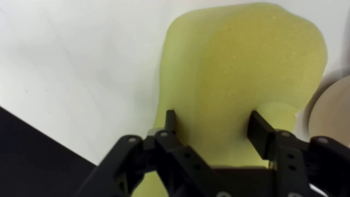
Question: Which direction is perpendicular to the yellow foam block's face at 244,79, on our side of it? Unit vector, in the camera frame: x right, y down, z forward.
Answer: x=0.26, y=0.33, z=-0.91

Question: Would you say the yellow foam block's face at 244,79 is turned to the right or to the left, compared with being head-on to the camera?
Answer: Right.

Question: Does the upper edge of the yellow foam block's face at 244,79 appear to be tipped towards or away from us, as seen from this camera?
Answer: Towards.

